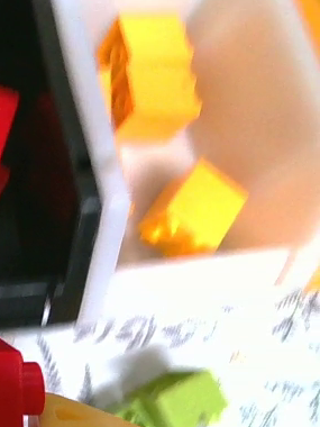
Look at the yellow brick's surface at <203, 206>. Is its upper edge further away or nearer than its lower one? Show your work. Normal (right, down, forward): x=0.47, y=-0.33, z=-0.82
Result: Further away.
